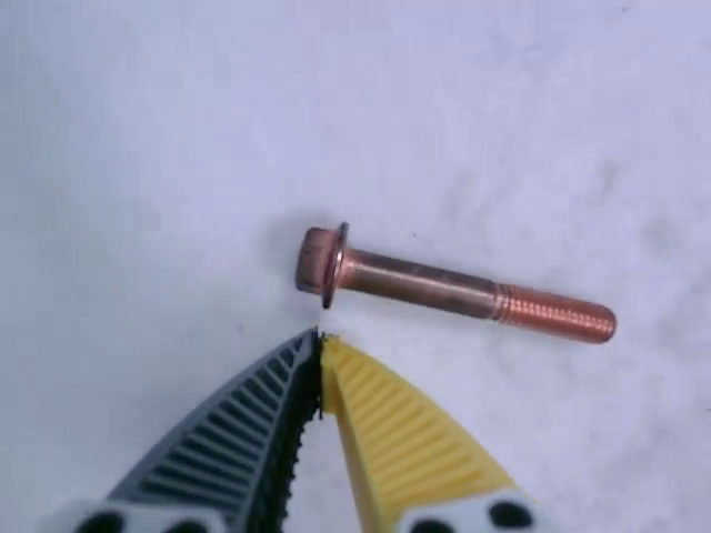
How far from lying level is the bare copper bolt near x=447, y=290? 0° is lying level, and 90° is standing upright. 3 degrees
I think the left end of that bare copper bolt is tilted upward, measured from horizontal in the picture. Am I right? yep
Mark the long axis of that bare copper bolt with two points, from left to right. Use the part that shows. x=297, y=258 and x=616, y=328
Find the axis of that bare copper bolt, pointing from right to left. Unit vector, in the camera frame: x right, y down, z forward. (-0.98, -0.21, 0.00)
